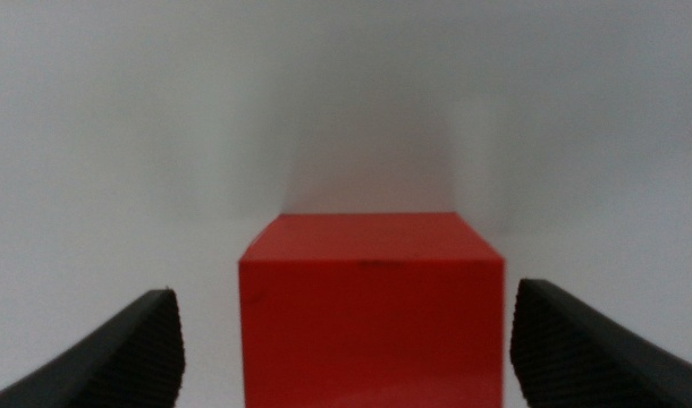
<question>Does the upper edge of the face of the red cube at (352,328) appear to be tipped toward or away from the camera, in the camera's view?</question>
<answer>toward</answer>
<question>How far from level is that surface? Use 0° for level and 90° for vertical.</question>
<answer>3°</answer>
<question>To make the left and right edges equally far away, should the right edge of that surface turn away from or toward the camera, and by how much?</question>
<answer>turn it 3° toward the camera</answer>
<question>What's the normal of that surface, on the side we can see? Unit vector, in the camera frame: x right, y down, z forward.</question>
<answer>(0.05, 0.10, -0.99)</answer>
